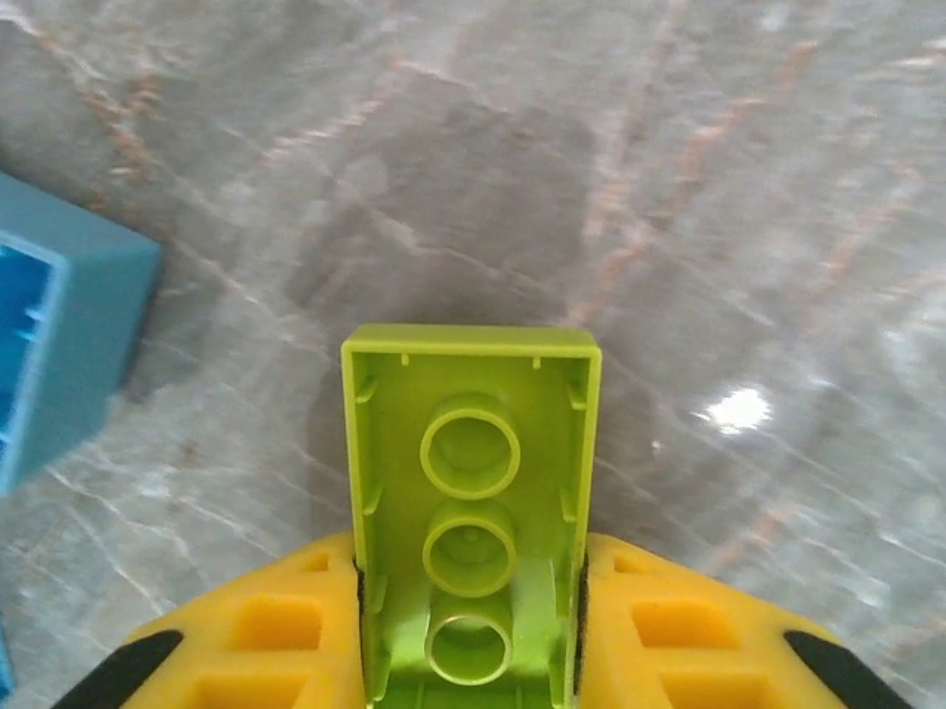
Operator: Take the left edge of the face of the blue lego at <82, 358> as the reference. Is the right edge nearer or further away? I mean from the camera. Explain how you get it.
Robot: Normal (right, down, forward): [0.91, 0.40, 0.09]
Result: further away
